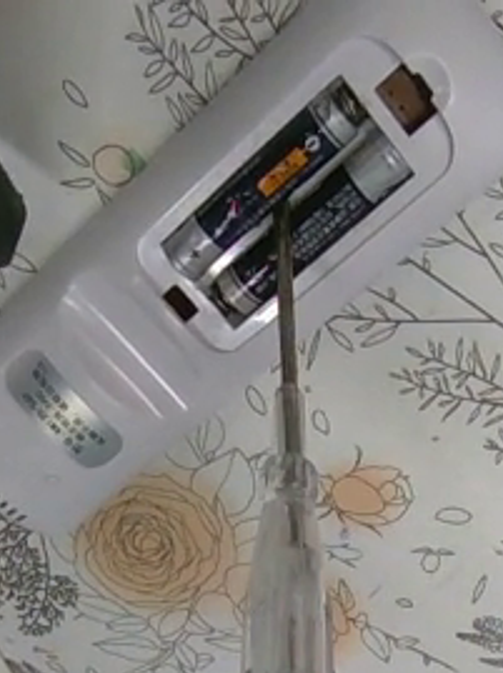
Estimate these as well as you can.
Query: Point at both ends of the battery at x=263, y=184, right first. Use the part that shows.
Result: x=356, y=101 and x=175, y=264
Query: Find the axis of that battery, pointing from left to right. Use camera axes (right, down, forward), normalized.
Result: [0.75, -0.60, -0.29]
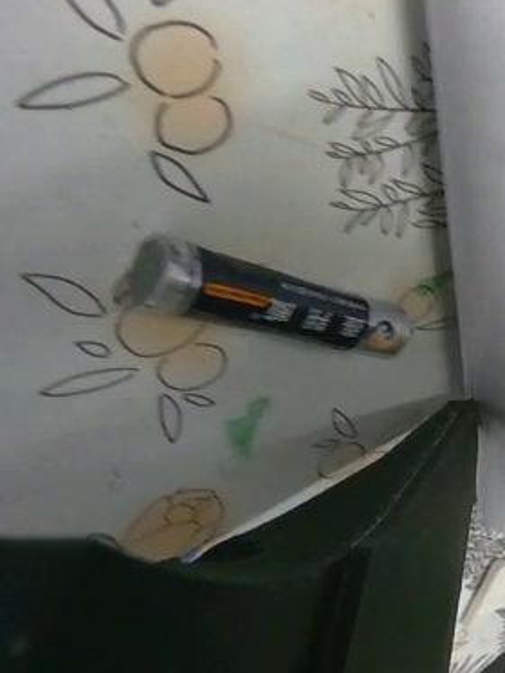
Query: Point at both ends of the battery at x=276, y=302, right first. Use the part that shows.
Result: x=410, y=335 and x=124, y=265
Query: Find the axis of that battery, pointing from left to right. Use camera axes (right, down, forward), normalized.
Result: [0.83, 0.18, 0.53]
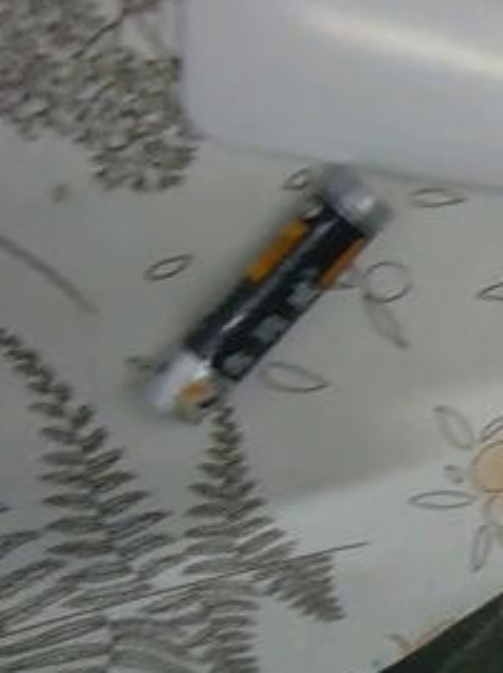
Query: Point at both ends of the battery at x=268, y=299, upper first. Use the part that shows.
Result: x=369, y=189 and x=163, y=414
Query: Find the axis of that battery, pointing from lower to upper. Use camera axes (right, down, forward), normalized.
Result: [0.63, -0.75, -0.21]
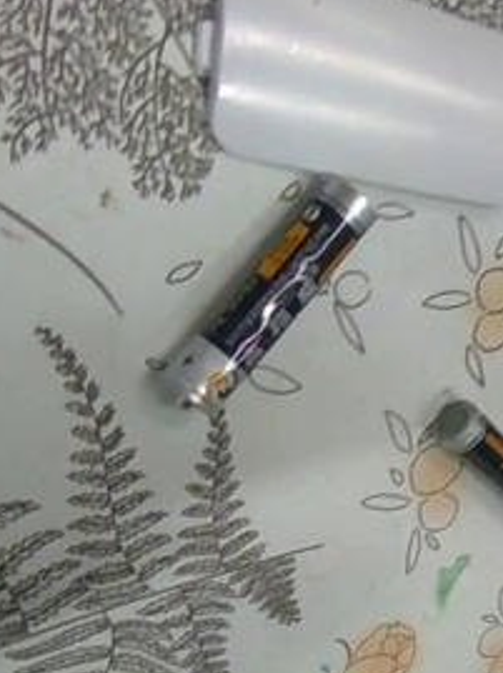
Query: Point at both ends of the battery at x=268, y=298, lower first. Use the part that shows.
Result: x=180, y=403 and x=357, y=191
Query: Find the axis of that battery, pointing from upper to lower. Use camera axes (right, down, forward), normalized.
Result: [-0.64, 0.76, -0.11]
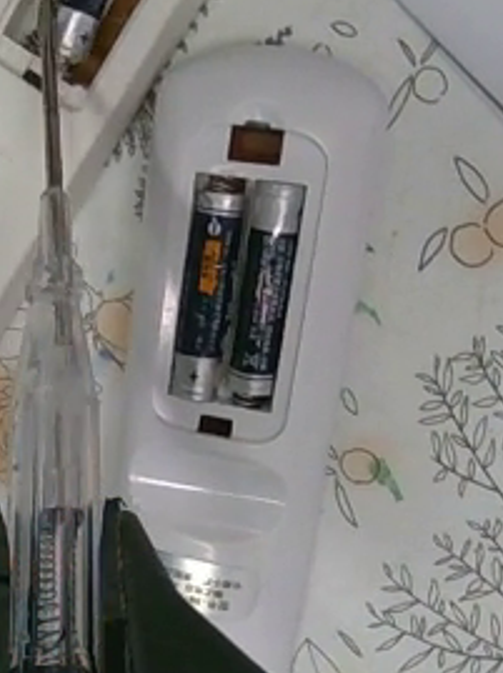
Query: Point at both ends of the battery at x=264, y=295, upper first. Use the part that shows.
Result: x=282, y=181 and x=247, y=407
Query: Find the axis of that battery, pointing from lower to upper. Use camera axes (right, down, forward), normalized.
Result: [0.14, -0.97, -0.19]
